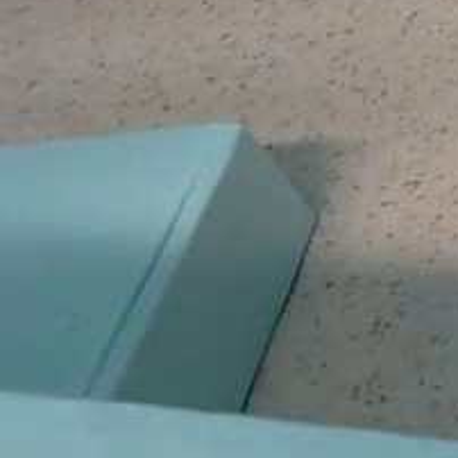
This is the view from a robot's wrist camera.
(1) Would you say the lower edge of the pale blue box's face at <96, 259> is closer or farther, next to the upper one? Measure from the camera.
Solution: Closer
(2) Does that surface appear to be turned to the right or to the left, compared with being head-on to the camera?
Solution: Left
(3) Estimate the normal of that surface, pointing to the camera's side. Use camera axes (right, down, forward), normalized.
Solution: [-0.56, -0.63, -0.54]
